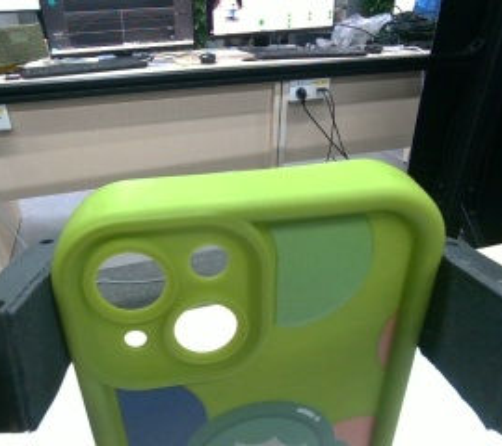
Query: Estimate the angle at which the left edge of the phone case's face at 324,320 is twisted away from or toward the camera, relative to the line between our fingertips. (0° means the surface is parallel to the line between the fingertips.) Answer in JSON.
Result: {"direction": "toward", "degrees": 5}
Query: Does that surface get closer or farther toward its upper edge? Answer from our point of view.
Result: Closer
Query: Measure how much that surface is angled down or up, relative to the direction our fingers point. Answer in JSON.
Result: {"direction": "down", "degrees": 4}
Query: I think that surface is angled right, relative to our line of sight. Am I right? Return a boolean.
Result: True
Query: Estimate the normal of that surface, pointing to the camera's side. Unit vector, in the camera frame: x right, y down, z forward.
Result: [0.18, 0.37, -0.91]
